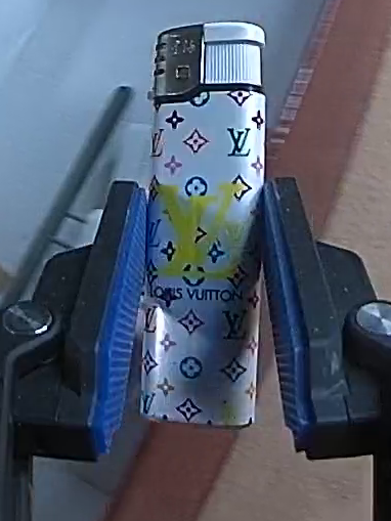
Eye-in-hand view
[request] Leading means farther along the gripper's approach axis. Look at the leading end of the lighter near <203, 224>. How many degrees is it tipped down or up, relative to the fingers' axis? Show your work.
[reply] Ends: upper <209, 22>; lower <197, 425>
Axis, lower to upper (right, down, forward): x=0.03, y=-1.00, z=-0.06
Fingers: x=0.01, y=-0.57, z=0.82
Result: 58 deg up.
